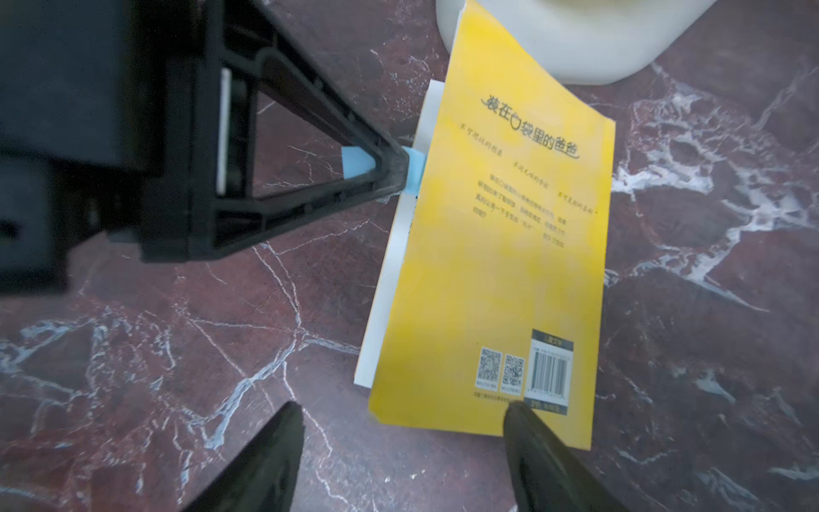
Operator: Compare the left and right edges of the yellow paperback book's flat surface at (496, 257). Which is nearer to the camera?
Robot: The left edge.
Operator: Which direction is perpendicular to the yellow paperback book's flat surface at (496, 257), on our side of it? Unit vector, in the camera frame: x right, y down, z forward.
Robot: (0.46, -0.08, -0.88)
